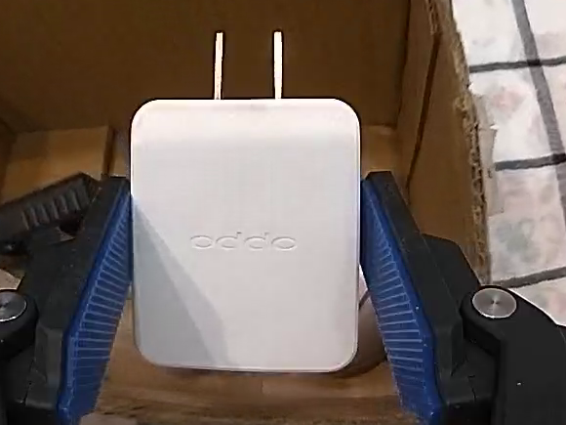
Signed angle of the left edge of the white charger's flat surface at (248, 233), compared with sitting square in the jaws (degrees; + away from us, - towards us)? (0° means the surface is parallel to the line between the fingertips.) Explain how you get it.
Normal (right, down, forward): x=-0.02, y=0.16, z=-0.99
Line between the fingertips: x=1.00, y=-0.01, z=0.07
Result: 5

